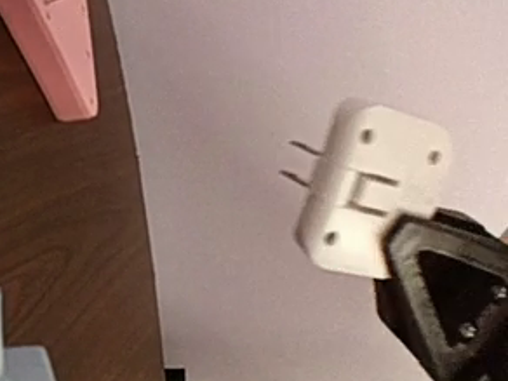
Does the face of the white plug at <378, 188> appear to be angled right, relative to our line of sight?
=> Yes.
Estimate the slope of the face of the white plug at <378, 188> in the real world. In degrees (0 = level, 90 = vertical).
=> 67°.
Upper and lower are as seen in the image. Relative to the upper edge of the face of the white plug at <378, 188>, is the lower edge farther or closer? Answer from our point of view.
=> Farther.
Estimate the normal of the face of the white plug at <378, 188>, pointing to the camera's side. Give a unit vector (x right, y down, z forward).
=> [0.36, 0.31, -0.88]
